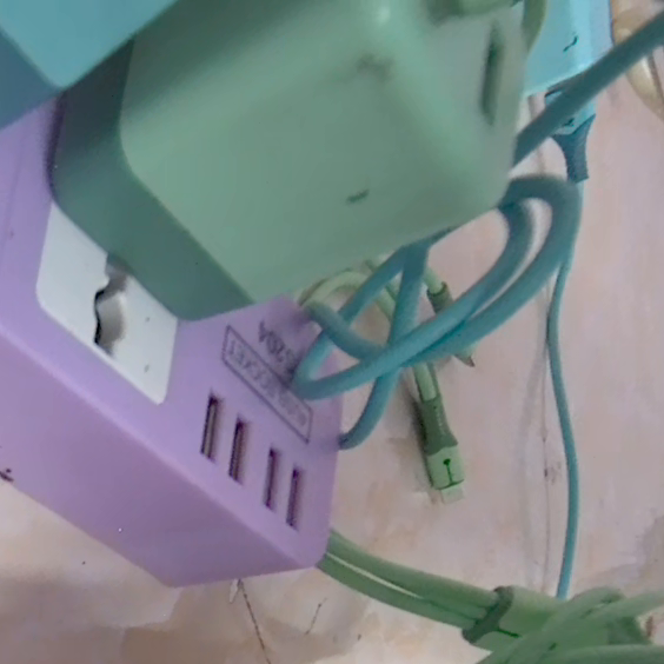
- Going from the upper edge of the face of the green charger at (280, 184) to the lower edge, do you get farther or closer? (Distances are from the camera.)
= farther
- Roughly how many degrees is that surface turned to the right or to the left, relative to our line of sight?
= left by 5 degrees
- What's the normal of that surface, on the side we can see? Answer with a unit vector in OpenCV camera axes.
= (-0.06, 0.84, -0.55)
